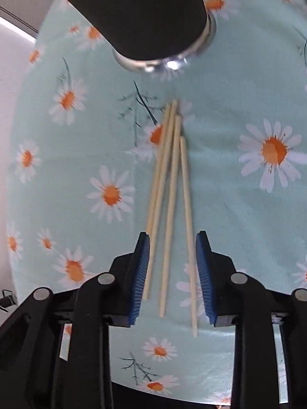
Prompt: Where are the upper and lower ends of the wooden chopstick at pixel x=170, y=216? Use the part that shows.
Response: x=178, y=115 and x=161, y=317

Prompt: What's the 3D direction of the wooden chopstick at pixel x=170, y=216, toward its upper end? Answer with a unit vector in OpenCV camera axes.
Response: [0.08, -0.99, -0.10]

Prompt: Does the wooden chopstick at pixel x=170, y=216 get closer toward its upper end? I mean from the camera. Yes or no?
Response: yes

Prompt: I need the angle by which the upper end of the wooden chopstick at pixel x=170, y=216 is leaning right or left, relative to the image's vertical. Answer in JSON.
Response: {"direction": "right", "degrees": 5}

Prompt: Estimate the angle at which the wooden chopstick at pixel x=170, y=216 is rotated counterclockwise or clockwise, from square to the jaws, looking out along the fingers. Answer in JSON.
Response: {"direction": "clockwise", "degrees": 5}

